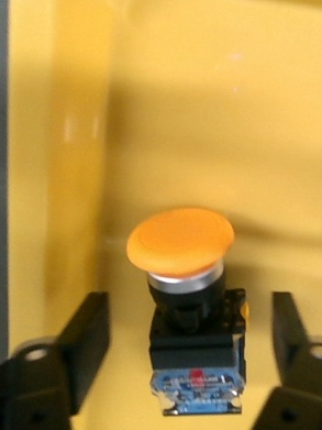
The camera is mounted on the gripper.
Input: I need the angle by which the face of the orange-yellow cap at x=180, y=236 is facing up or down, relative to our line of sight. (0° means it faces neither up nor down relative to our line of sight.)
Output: up by 55 deg
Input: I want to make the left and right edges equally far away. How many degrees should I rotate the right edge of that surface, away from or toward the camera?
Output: turn it away from the camera by 8 deg
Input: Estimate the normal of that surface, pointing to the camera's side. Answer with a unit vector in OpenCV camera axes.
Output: x=-0.10, y=-0.85, z=-0.52
